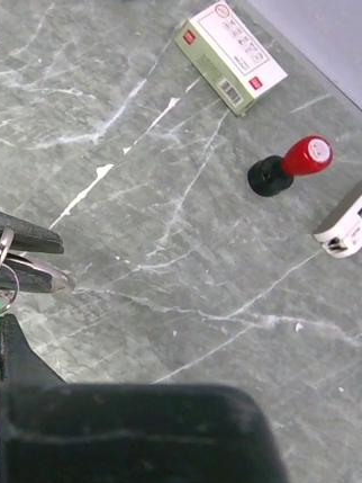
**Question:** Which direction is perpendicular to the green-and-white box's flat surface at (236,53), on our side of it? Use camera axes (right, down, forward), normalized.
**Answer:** x=0.46, y=-0.25, z=-0.85

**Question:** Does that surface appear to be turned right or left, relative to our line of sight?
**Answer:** right

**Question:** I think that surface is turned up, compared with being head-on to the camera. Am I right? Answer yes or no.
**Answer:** yes

